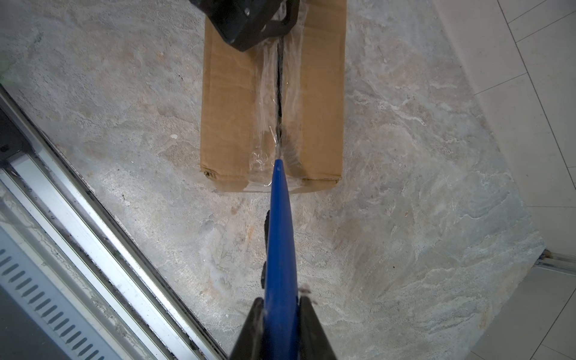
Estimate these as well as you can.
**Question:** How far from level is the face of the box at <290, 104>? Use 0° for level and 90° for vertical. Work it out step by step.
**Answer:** Normal (right, down, forward): [0.27, -0.06, -0.96]
Up: [0.30, -0.07, -0.95]
Result: 2°

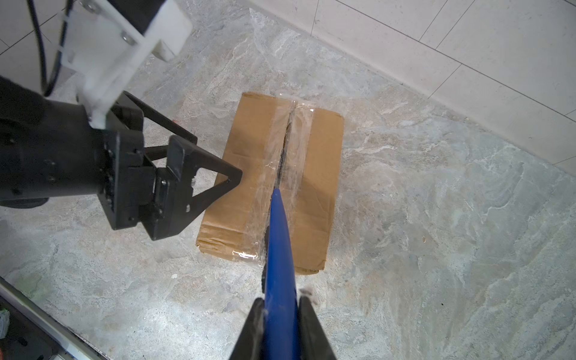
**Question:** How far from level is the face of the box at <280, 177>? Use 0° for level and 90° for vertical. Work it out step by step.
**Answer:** Normal (right, down, forward): [0.15, -0.36, -0.92]
Up: [0.12, -0.37, -0.92]
Result: 2°

